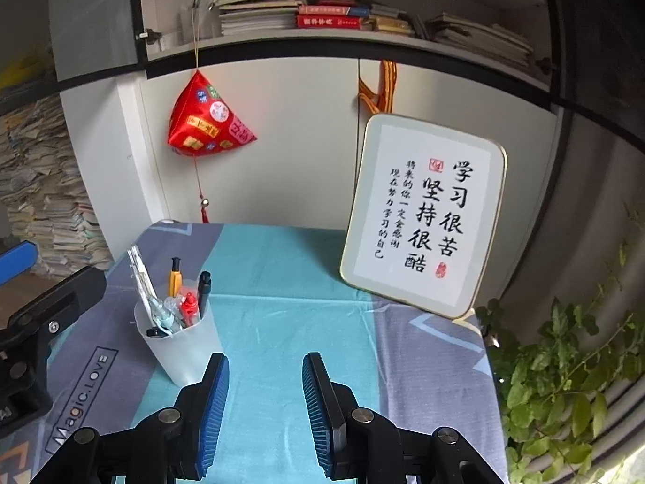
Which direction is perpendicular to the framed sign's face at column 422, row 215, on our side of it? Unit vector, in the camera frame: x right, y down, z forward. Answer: [-0.31, 0.10, -0.94]
